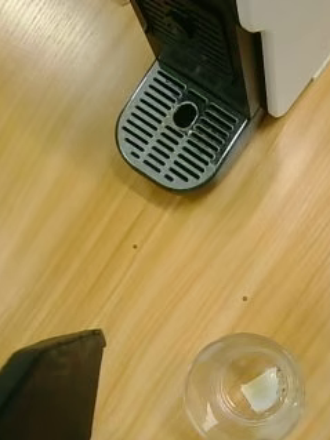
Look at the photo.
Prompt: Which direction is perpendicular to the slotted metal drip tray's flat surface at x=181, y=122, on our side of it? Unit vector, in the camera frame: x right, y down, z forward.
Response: (-0.27, -0.31, -0.91)

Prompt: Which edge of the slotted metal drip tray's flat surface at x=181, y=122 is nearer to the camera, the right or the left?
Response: The right edge

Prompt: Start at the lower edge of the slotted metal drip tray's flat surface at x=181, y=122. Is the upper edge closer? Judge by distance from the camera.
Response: No

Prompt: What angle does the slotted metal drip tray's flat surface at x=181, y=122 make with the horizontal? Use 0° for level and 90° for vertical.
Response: 1°

